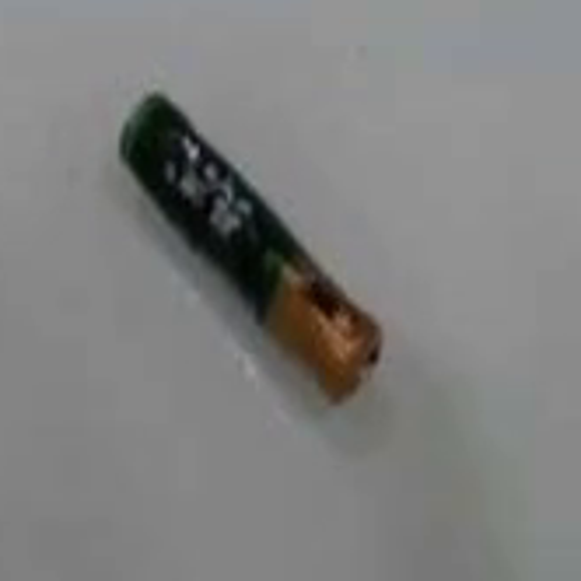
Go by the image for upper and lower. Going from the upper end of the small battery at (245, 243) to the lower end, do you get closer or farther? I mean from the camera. closer
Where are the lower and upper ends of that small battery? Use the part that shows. (364, 375) and (130, 116)
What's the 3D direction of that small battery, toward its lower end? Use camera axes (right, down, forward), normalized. x=0.74, y=0.62, z=-0.27
